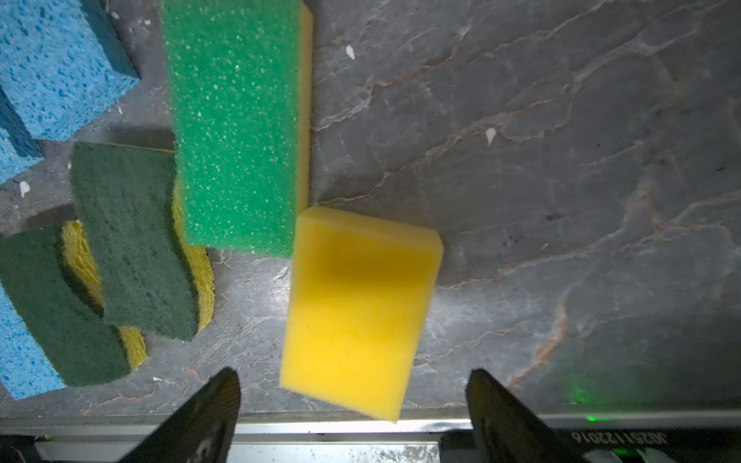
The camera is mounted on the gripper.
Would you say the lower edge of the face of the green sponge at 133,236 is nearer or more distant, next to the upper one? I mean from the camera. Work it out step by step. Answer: Normal (right, down, forward): [-0.12, 0.25, -0.96]
Result: More distant
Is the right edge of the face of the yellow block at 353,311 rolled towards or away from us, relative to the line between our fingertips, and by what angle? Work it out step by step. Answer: Normal (right, down, forward): [-0.13, 0.25, -0.96]
Line between the fingertips: [1.00, 0.00, 0.07]
Result: Towards by 12°
